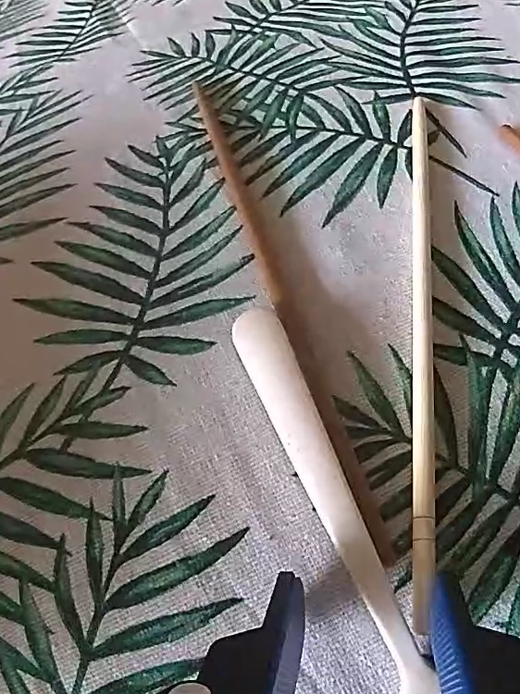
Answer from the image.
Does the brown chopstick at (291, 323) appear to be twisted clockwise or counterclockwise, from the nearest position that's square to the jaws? counterclockwise
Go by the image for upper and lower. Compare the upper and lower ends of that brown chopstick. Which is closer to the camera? lower
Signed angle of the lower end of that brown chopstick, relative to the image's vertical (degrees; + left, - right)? -22
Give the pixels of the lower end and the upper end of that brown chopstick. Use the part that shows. (393, 565) and (194, 83)
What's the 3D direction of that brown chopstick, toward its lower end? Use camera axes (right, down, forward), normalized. (0.31, 0.81, -0.50)
